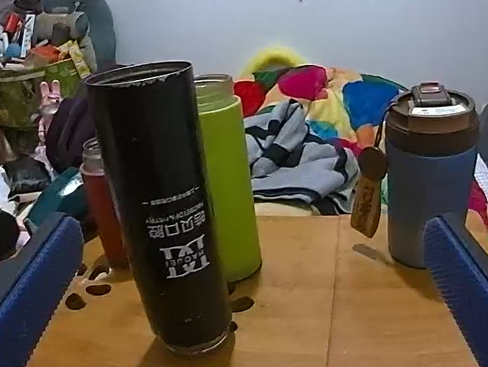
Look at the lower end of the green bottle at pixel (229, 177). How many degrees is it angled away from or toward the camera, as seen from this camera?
25° away from the camera.
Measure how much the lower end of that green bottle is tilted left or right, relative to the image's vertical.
8° right.
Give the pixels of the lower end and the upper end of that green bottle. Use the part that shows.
(244, 280) and (215, 74)
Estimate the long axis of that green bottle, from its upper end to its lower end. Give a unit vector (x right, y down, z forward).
[0.11, 0.90, 0.41]
